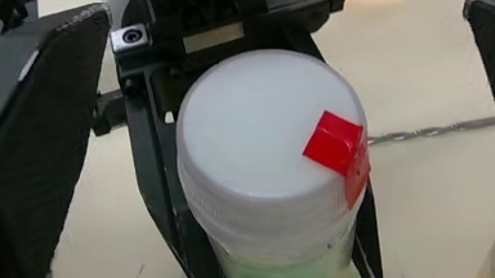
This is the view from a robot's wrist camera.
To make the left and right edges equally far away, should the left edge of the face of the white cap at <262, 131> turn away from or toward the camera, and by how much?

turn it 3 degrees toward the camera

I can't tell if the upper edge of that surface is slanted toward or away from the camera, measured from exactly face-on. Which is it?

away from the camera

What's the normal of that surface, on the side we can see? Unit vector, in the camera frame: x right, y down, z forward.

[-0.07, -0.50, -0.86]

